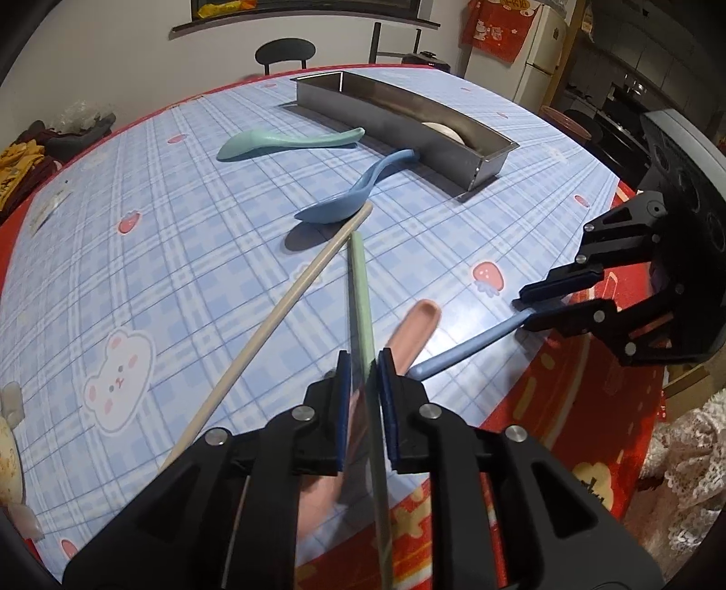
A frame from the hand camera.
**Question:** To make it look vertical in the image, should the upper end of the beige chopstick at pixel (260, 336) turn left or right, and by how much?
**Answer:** Turn it left by 37 degrees

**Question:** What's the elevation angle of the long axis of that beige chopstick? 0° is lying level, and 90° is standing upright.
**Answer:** 1 degree

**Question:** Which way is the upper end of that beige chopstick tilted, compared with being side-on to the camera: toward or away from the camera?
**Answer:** Away

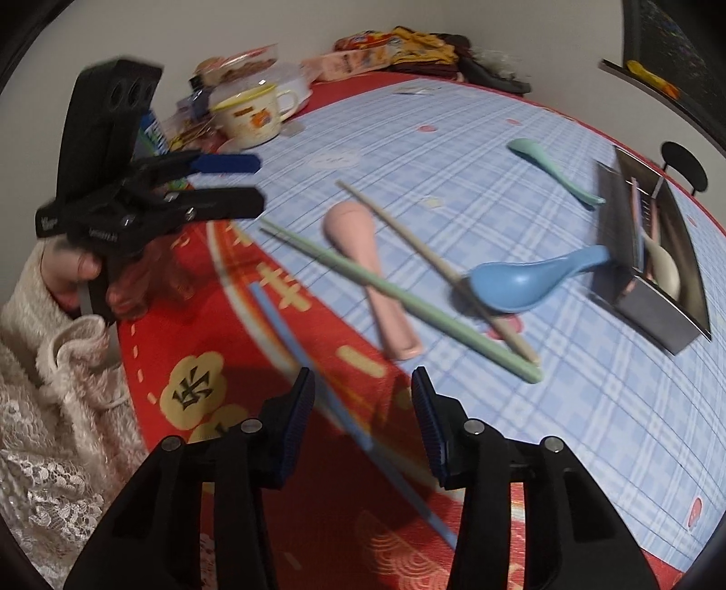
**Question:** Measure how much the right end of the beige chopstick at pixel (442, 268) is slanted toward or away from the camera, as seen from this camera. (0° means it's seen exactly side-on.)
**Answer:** Toward by 34 degrees

